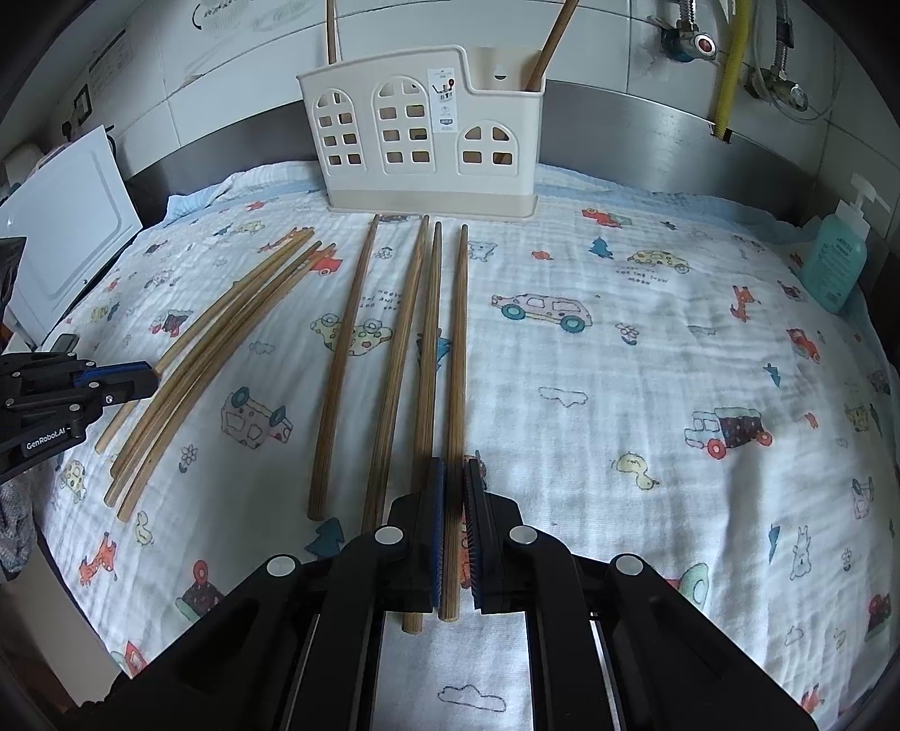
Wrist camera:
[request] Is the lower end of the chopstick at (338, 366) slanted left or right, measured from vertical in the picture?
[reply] Left.
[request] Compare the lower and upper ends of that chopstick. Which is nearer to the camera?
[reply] Lower.
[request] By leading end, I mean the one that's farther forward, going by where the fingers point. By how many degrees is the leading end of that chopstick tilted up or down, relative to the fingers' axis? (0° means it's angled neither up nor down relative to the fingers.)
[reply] 39° up.
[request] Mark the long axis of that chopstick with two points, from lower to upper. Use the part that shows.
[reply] (315, 520) and (376, 214)
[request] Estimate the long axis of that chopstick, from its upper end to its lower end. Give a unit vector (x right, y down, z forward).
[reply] (0.04, 0.77, -0.63)
